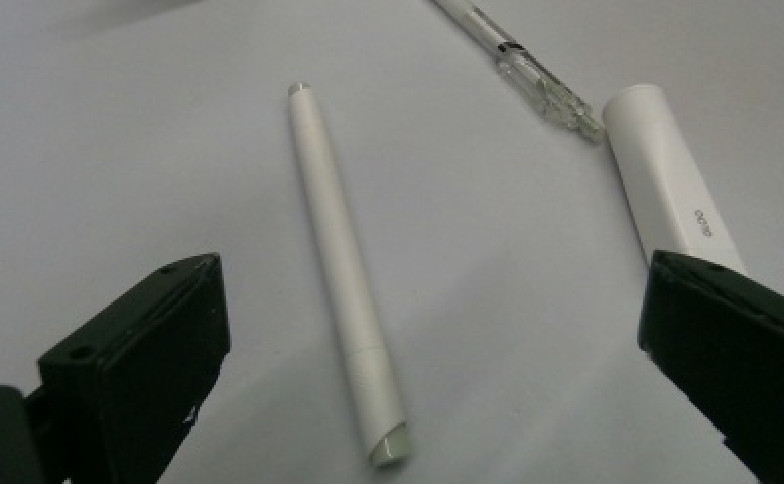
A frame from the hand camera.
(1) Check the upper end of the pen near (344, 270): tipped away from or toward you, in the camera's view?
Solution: Away
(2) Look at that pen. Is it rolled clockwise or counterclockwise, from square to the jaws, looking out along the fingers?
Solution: CCW
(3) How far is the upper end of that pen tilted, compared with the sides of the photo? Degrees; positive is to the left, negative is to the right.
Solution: 14
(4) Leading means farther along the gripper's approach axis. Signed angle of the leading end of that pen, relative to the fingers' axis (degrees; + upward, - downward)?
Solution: 45
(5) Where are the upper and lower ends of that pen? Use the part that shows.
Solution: (297, 83) and (393, 463)
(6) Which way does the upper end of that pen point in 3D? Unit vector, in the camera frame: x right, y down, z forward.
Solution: [-0.27, -0.86, 0.44]
